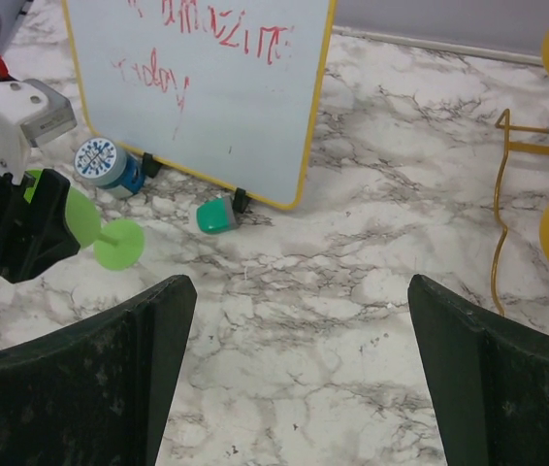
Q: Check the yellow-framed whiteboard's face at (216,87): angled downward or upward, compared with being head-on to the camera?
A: down
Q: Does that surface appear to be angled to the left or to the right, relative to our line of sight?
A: left
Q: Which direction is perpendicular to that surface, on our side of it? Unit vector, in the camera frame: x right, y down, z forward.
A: (-0.46, 0.50, -0.73)
